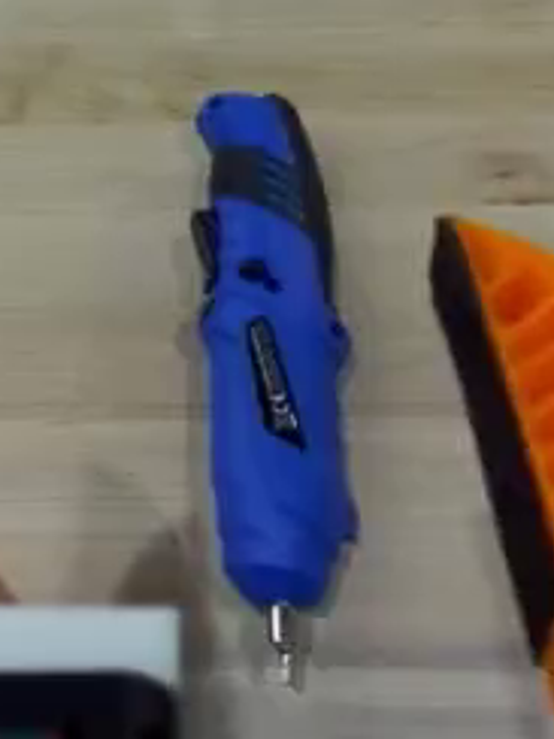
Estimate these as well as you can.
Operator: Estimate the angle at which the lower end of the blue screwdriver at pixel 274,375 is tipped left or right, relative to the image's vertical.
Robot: 4 degrees right
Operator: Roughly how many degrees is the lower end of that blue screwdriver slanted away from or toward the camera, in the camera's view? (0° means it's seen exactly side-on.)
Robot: 23 degrees toward
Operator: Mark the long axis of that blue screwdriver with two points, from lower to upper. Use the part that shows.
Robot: 293,686 and 257,91
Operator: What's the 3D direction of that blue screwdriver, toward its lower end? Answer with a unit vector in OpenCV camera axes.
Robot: [0.05, 0.93, -0.37]
